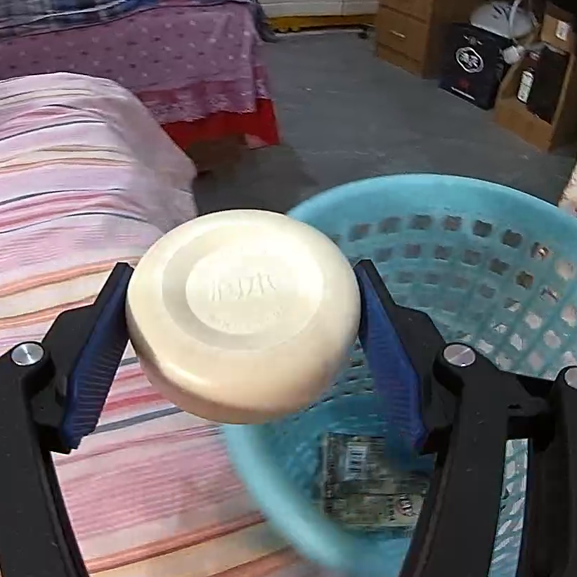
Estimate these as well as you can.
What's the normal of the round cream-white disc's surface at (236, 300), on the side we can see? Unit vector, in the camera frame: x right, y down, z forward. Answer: [0.02, -0.48, -0.88]
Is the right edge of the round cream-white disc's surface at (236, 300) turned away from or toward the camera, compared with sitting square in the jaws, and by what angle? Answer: 5° toward
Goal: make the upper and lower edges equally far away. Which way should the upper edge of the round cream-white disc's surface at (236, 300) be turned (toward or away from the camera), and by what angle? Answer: Turn it 27° toward the camera
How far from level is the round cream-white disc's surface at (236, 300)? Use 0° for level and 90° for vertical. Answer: 12°
